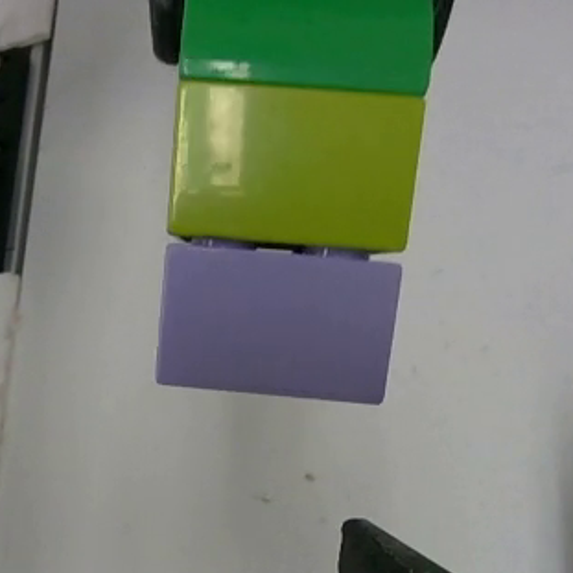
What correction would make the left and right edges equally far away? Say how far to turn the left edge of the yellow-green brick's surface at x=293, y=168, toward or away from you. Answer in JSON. {"turn": "away", "degrees": 7}
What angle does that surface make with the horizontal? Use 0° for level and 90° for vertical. 34°
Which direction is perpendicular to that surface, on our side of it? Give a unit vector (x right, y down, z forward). (0.11, -0.01, -0.99)
